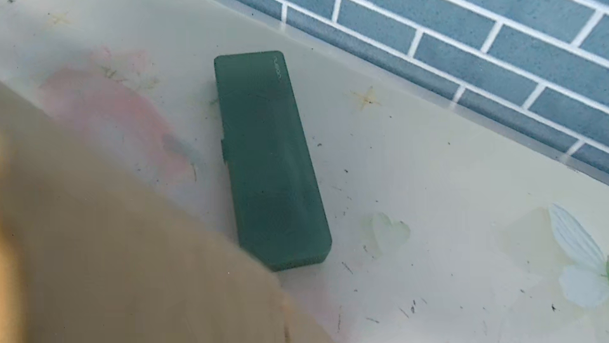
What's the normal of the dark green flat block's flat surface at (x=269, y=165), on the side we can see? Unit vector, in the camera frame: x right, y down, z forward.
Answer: x=0.09, y=-0.52, z=-0.85
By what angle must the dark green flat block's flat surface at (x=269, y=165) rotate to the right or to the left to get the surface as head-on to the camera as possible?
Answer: Turn it 2 deg left
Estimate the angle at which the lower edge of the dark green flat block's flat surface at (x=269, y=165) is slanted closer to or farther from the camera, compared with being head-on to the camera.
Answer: 32 deg closer
